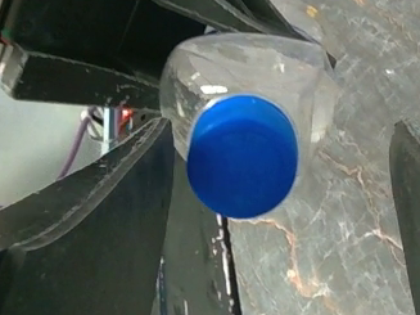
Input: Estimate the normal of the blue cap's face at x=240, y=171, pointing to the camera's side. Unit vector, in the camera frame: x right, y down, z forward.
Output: [-0.21, 0.30, -0.93]
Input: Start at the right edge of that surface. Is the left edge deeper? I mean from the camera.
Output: Yep
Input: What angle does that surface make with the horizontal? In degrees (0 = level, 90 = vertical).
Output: 51 degrees
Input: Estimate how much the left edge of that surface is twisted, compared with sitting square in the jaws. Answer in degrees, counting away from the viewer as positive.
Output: 4
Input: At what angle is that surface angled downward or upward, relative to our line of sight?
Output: 19 degrees down
